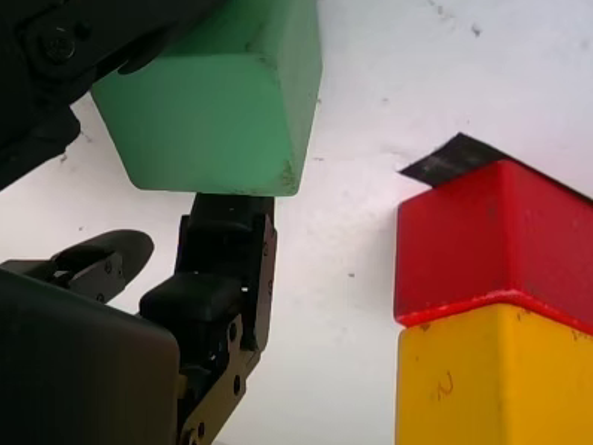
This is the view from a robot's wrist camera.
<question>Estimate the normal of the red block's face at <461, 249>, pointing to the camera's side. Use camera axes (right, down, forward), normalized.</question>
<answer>x=-0.79, y=-0.39, z=-0.47</answer>
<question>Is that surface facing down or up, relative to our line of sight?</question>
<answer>up</answer>
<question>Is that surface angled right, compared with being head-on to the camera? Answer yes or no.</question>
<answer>no</answer>
